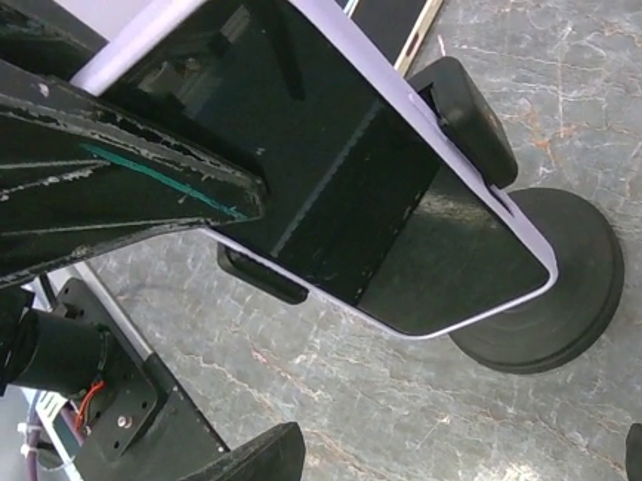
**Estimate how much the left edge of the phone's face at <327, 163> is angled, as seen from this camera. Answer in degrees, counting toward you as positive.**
2

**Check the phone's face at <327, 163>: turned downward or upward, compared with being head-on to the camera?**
downward

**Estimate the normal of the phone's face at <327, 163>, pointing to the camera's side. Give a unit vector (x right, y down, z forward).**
(0.03, 0.78, -0.63)

